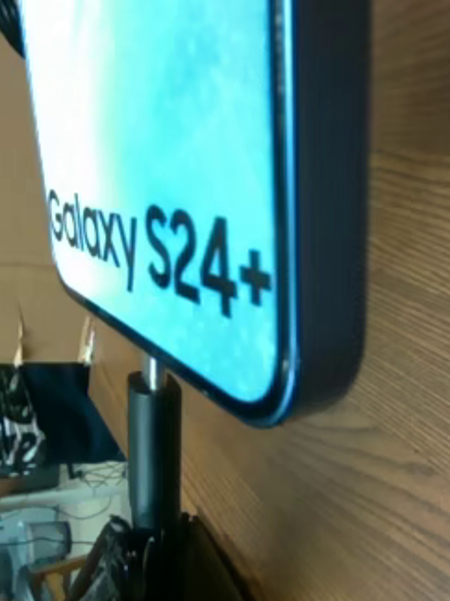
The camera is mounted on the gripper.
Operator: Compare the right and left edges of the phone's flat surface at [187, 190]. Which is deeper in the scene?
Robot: The left edge
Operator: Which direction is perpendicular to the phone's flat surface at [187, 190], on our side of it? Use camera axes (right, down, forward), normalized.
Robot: [-0.86, 0.14, -0.49]
